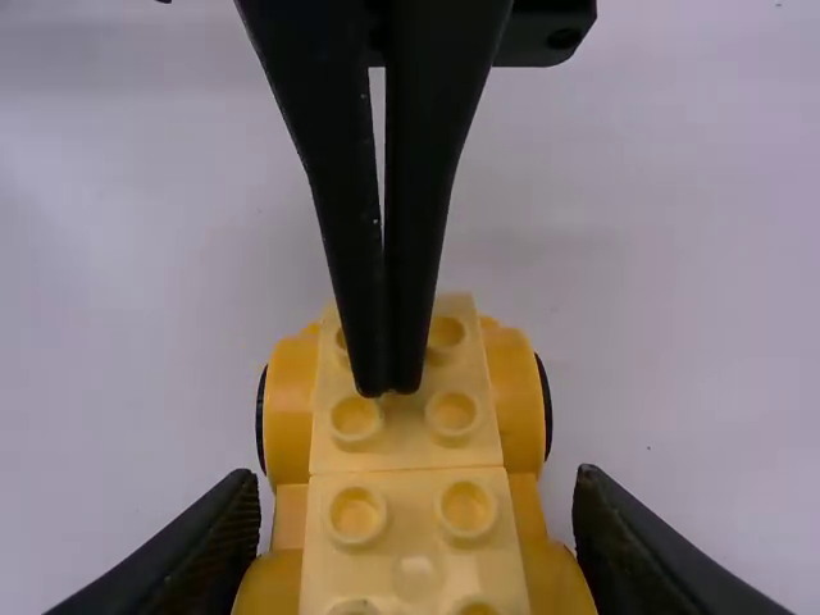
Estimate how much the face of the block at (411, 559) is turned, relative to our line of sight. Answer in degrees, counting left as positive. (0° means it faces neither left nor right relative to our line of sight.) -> 1
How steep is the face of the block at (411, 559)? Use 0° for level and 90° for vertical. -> 5 deg
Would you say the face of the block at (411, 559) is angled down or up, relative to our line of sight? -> up
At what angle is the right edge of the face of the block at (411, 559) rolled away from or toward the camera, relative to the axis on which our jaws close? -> 0 deg
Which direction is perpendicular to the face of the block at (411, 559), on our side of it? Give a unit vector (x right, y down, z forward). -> (-0.02, -0.58, -0.82)
